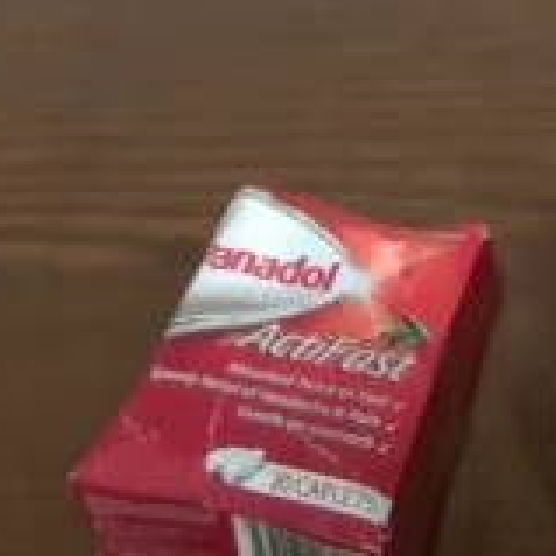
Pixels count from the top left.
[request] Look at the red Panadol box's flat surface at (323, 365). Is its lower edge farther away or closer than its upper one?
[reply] Closer
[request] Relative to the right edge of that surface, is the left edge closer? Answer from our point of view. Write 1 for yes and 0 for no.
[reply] 0
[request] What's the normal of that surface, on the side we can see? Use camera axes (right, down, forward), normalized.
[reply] x=-0.16, y=-0.64, z=-0.75
